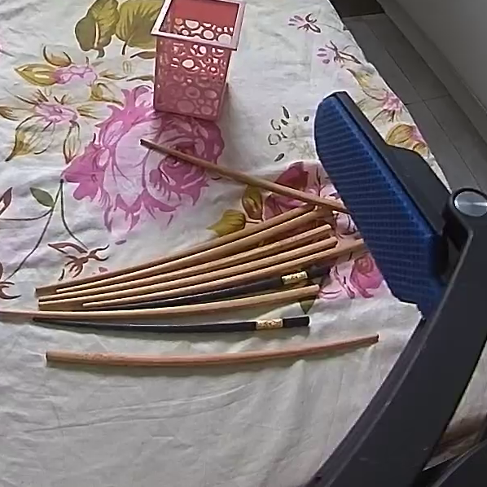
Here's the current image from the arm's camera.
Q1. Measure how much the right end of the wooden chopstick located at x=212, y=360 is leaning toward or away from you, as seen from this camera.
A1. away from me by 11°

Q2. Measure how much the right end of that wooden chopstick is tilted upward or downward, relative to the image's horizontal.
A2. upward by 3°

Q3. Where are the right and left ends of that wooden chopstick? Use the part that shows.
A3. x=378, y=337 and x=45, y=354

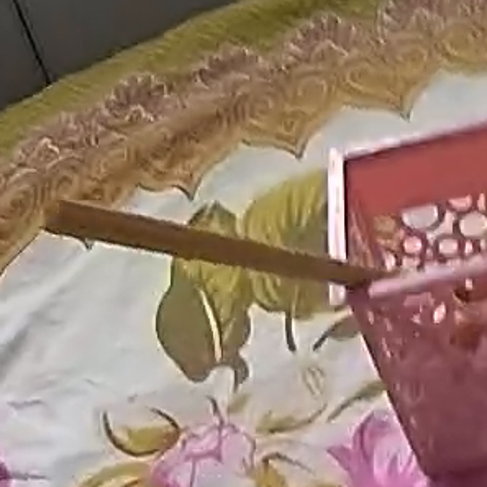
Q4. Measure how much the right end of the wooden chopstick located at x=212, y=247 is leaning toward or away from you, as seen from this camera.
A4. away from me by 42°

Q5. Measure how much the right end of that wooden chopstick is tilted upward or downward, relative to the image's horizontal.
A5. downward by 11°

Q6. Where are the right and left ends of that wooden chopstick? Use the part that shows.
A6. x=379, y=280 and x=47, y=213

